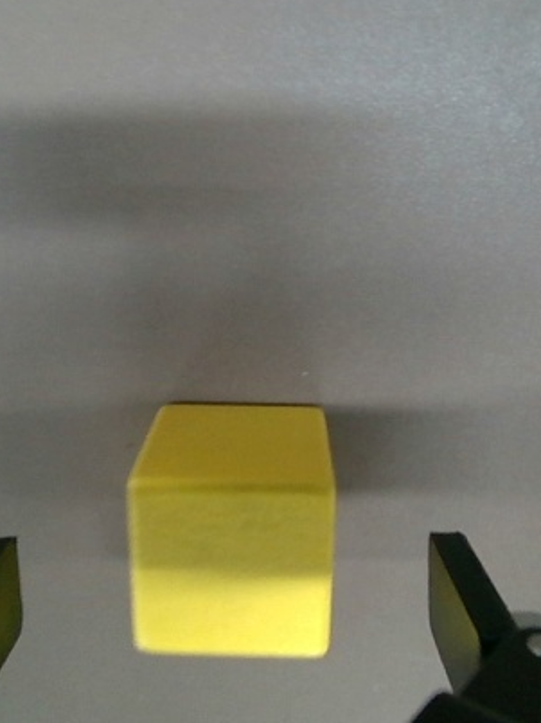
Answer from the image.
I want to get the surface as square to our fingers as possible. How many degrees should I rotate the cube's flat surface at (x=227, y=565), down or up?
turn it 4° up

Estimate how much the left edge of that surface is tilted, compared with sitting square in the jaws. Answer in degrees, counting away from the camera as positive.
3

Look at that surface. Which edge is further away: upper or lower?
the lower edge

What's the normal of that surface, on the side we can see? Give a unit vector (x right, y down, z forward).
x=-0.03, y=0.28, z=-0.96

